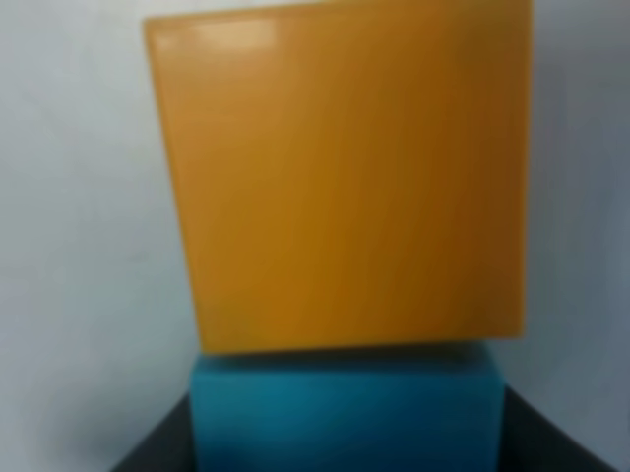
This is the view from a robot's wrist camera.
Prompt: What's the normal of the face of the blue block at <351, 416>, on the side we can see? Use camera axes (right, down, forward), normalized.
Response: (-0.06, 0.32, -0.95)

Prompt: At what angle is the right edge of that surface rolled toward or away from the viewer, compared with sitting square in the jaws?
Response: 5° toward

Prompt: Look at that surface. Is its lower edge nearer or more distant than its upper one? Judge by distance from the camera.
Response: More distant

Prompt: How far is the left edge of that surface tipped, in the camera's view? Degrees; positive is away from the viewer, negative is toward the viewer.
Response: 1

